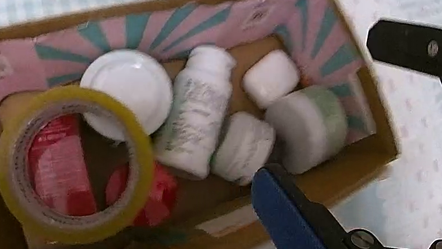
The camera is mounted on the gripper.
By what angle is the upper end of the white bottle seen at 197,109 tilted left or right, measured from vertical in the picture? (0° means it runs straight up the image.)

right by 17°

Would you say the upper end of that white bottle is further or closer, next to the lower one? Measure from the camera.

further

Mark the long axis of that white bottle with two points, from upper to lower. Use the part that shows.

215,46 and 176,171

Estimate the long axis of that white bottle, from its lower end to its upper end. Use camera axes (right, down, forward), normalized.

x=0.25, y=-0.90, z=0.35

